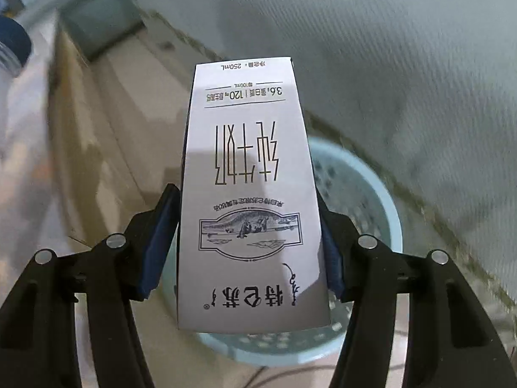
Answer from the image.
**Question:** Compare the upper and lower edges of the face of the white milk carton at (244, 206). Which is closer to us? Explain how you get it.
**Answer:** Normal (right, down, forward): x=-0.05, y=-0.34, z=-0.94
Result: lower

